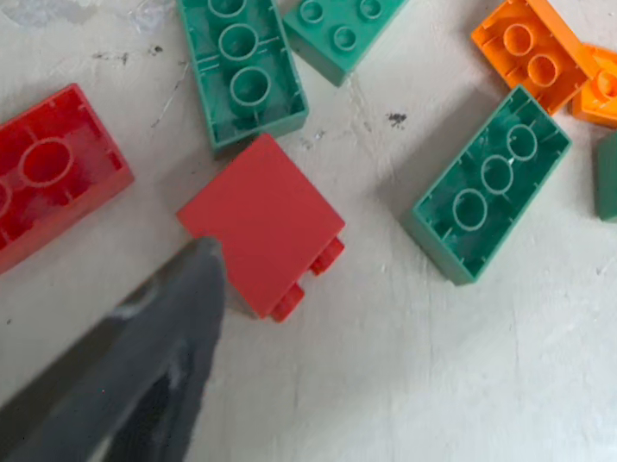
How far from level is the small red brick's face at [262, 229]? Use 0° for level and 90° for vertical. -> 0 degrees
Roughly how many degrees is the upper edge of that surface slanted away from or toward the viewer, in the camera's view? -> 7 degrees away
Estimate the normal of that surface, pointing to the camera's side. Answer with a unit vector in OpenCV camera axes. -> [0.10, -0.12, -0.99]
